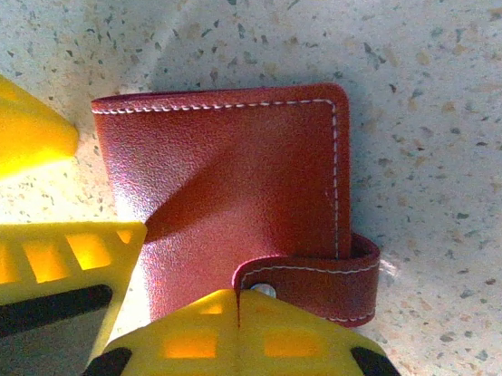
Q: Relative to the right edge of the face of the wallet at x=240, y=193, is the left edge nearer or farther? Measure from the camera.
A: Farther.
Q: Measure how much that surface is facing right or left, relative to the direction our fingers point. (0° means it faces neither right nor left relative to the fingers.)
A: Left by 21°.
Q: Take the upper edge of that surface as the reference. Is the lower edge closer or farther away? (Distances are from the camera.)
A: Farther away.
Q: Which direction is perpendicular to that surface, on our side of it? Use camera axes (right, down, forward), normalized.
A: [-0.32, 0.39, -0.86]
